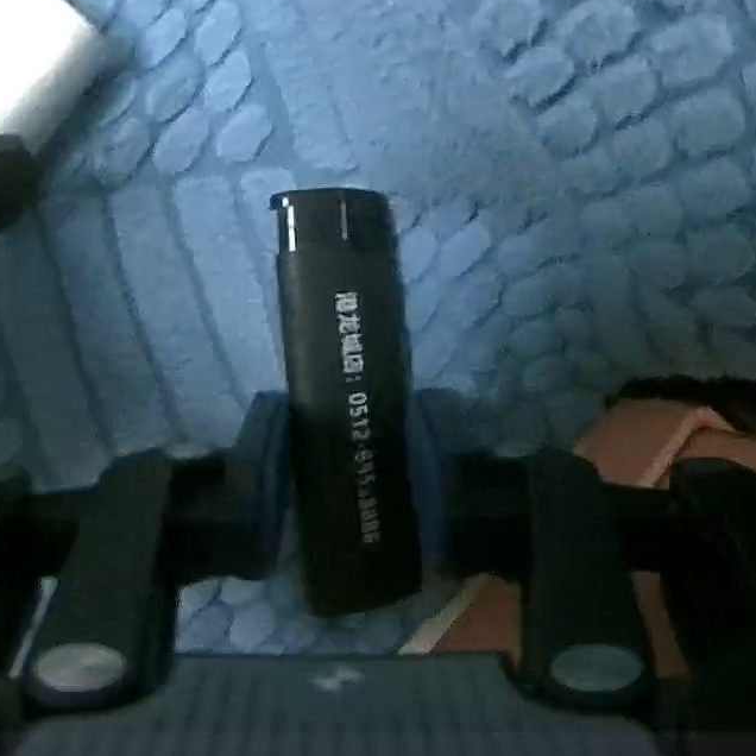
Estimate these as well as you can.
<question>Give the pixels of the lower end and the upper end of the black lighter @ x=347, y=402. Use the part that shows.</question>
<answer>x=361, y=616 and x=333, y=187</answer>
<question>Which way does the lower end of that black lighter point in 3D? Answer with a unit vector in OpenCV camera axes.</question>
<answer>(0.06, 0.99, 0.13)</answer>
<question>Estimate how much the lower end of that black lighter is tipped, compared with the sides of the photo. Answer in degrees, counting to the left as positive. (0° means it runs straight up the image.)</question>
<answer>-4</answer>
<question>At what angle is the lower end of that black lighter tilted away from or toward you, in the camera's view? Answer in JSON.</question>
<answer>{"direction": "away", "degrees": 10}</answer>
